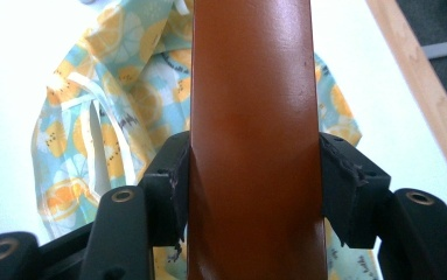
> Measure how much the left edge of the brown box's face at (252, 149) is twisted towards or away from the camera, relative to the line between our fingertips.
Towards the camera by 1 degree
